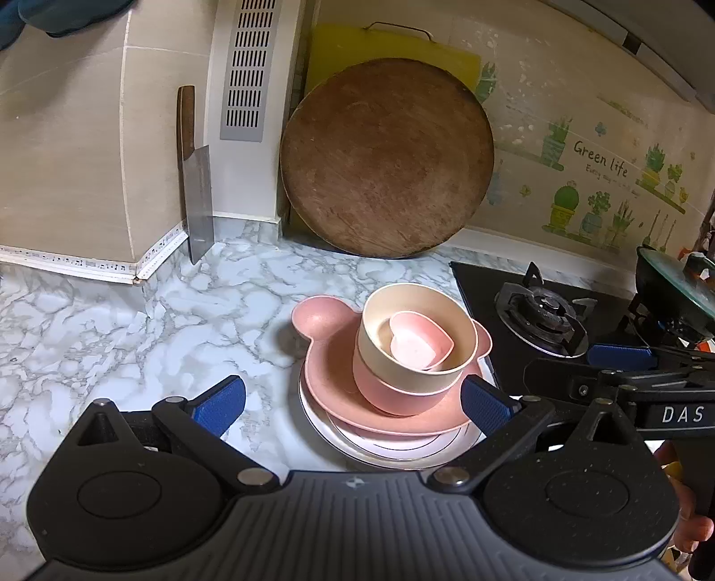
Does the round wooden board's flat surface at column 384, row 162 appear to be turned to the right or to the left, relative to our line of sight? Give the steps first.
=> Normal (right, down, forward): [0.08, 0.60, -0.80]
Result: to the right
